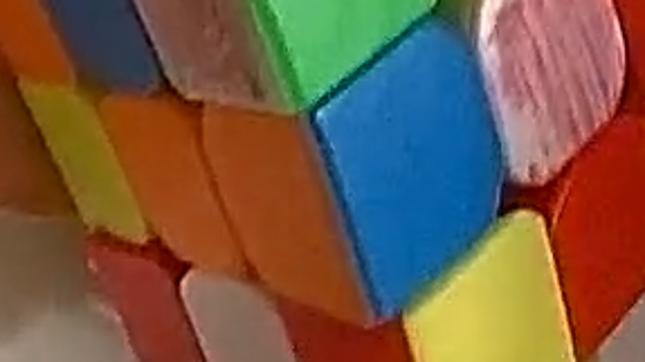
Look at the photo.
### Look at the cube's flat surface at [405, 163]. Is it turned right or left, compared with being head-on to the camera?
right

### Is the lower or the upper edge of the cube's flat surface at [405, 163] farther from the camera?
the lower edge

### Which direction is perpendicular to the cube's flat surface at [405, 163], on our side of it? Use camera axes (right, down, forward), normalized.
(0.59, 0.18, -0.79)

